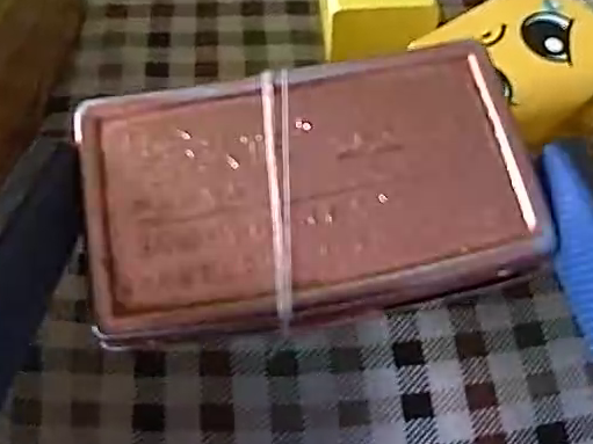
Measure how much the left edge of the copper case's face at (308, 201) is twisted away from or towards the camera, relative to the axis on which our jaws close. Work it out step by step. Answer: Normal (right, down, forward): [-0.02, -0.27, -0.96]
Line between the fingertips: [1.00, 0.00, 0.00]
Result: away from the camera by 1 degree
